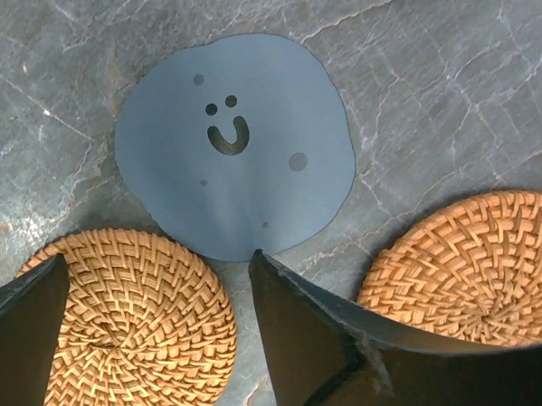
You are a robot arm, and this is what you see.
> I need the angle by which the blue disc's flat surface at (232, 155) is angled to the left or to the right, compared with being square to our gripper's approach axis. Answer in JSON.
{"direction": "none", "degrees": 0}
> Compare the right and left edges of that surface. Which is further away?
the right edge
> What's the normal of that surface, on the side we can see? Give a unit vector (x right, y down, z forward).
(0.26, 0.20, -0.95)
